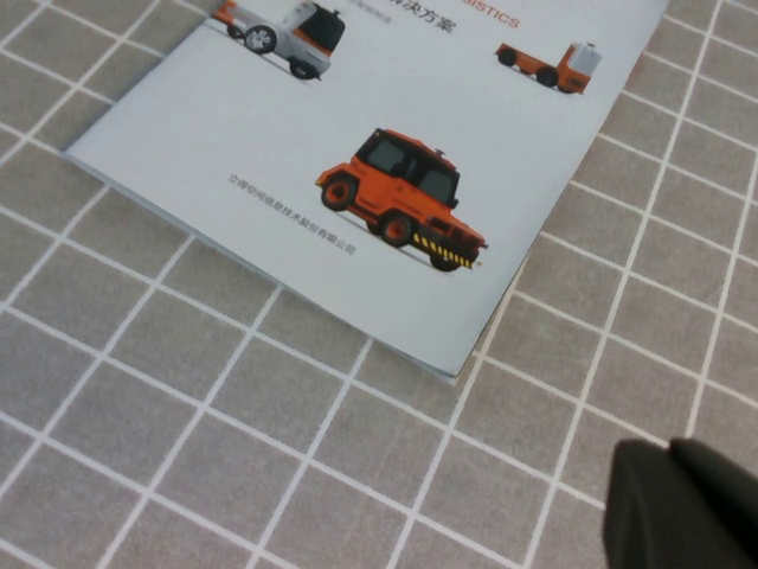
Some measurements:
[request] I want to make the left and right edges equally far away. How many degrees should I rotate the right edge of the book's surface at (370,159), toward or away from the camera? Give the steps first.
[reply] Normal (right, down, forward): [0.14, -0.48, -0.86]
Result: Turn it toward the camera by 10°.
